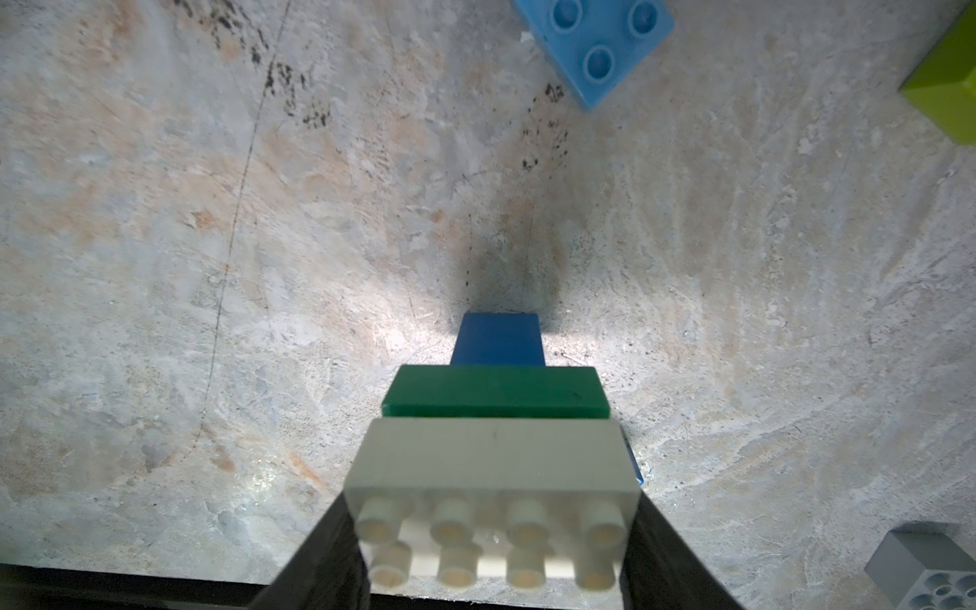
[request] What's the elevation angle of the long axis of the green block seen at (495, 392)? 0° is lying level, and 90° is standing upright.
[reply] 2 degrees
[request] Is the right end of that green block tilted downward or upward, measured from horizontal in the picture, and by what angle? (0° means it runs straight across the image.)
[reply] 0 degrees
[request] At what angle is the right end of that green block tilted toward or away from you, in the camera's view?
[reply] 0 degrees
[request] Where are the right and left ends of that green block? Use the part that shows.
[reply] (608, 393) and (382, 392)
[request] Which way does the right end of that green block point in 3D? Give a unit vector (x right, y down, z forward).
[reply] [1.00, 0.00, -0.02]
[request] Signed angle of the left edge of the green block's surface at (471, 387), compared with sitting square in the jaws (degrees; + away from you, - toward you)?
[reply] 1
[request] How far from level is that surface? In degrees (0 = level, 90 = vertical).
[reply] 84 degrees
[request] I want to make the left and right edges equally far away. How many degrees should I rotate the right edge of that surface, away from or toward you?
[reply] turn it away from me by 5 degrees
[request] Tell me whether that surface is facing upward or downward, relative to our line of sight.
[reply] upward
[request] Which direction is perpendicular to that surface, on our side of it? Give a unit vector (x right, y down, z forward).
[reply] [-0.03, -0.87, -0.49]
